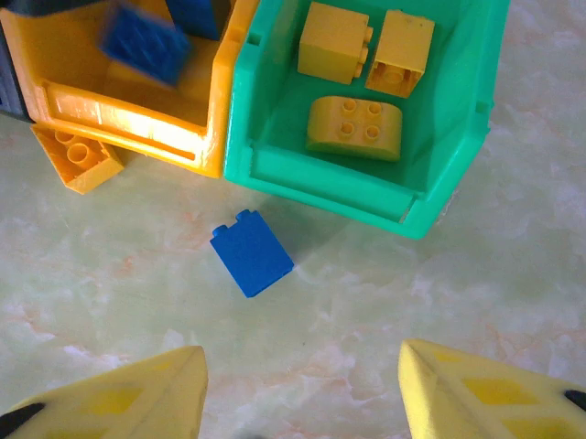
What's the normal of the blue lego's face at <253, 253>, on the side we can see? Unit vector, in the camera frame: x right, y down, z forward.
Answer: x=0.02, y=-0.20, z=-0.98
